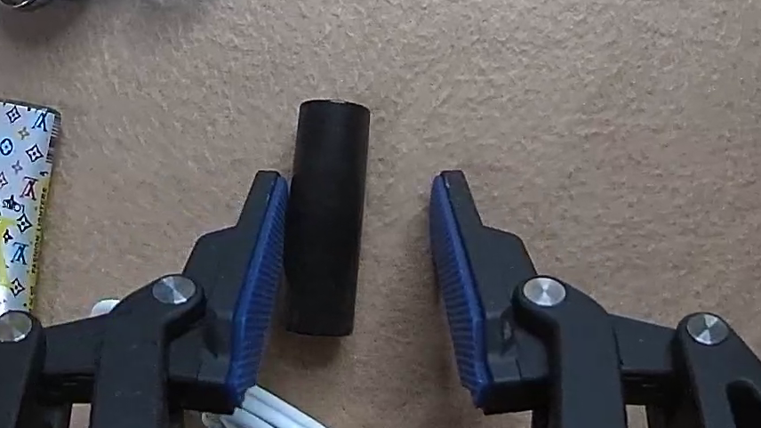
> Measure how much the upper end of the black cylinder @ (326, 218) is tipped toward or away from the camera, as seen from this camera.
4 degrees toward the camera
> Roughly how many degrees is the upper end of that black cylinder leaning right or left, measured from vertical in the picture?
6 degrees right
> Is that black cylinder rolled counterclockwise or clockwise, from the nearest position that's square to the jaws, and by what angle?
6 degrees clockwise
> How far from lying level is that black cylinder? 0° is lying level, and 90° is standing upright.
5 degrees
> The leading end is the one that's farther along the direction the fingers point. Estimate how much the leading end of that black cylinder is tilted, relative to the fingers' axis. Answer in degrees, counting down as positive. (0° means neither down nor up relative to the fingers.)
-61
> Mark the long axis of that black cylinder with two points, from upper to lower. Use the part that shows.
(338, 100) and (314, 335)
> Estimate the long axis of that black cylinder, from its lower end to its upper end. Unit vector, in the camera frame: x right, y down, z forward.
[0.09, -0.99, -0.05]
